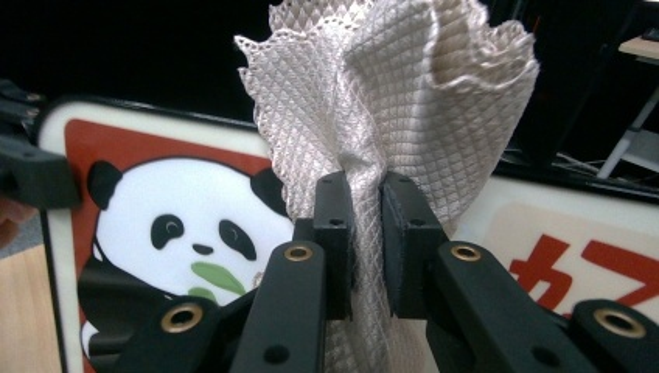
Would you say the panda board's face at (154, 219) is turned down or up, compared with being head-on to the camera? Down
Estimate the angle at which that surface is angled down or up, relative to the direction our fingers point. Up by 1°
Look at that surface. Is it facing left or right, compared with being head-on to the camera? Left
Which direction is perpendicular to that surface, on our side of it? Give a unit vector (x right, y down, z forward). x=-0.18, y=0.28, z=-0.94
